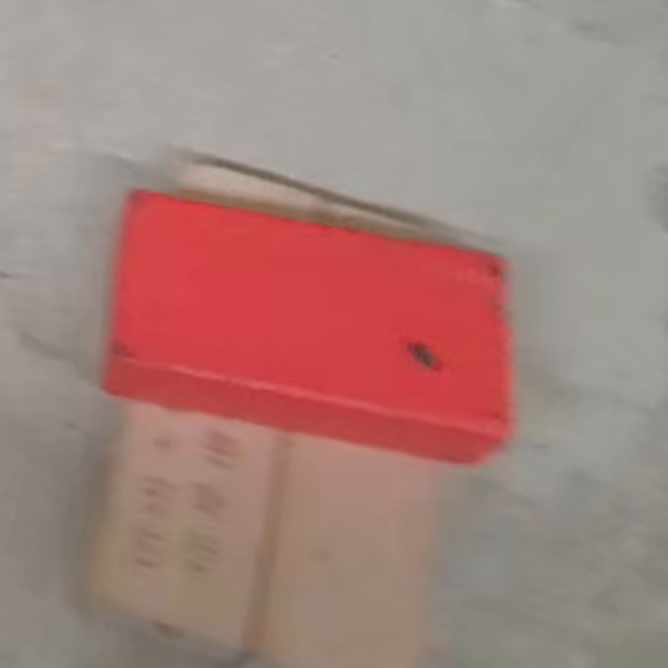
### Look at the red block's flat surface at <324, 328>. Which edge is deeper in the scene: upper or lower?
Upper.

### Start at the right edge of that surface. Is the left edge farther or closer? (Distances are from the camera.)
Closer.

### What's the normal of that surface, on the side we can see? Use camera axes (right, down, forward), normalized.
[0.29, -0.37, -0.88]

